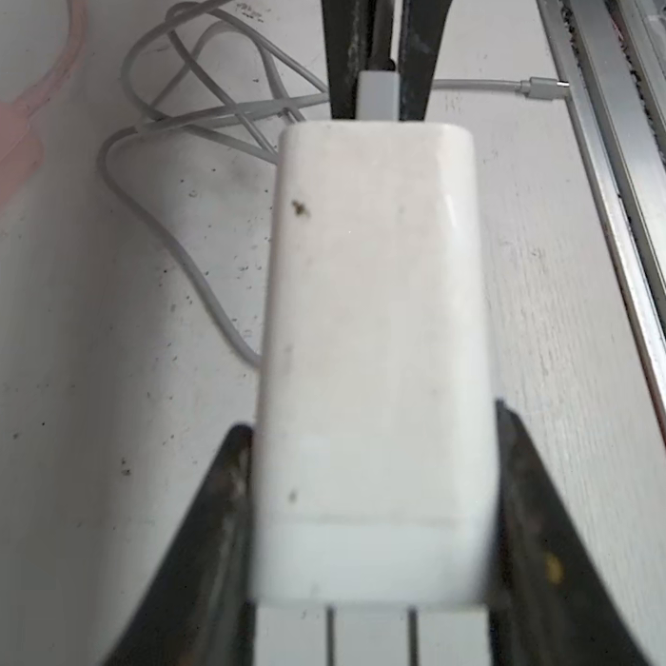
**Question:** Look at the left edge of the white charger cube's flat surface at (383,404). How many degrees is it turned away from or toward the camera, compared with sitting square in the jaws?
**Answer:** away from the camera by 1°

